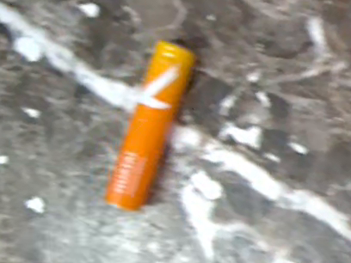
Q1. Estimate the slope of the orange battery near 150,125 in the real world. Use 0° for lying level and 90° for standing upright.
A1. 1 degree.

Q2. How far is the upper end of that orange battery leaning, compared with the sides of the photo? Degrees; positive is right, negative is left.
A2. 18

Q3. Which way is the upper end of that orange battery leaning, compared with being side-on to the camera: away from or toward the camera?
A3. Toward.

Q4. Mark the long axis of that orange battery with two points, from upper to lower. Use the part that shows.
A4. 177,44 and 123,209

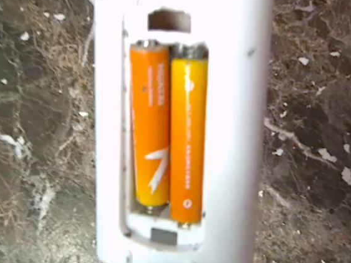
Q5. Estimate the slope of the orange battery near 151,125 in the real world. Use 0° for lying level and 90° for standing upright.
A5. 33 degrees.

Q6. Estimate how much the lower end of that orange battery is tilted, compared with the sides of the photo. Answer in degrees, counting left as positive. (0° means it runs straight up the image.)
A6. -2

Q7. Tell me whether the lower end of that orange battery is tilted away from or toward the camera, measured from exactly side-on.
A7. Away.

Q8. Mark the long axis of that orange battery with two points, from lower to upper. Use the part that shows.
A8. 154,210 and 149,40

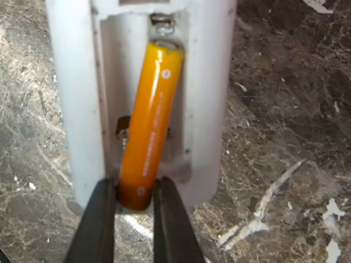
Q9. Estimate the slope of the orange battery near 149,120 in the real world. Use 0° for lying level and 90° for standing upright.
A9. 9 degrees.

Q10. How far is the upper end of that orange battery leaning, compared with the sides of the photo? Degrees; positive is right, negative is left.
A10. 13

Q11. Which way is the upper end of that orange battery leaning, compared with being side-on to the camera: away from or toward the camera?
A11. Toward.

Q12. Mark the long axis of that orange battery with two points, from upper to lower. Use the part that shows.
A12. 167,42 and 129,208

